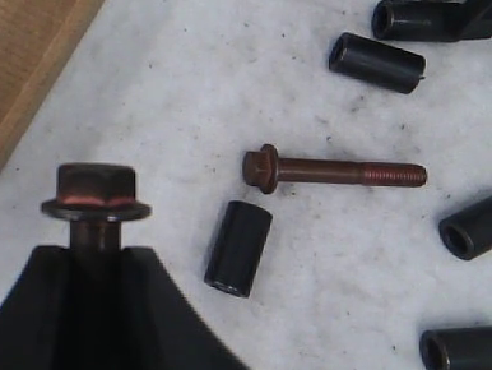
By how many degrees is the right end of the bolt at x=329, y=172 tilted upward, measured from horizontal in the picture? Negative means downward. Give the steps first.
Ends: right x=426, y=176; left x=242, y=168
Result: -2

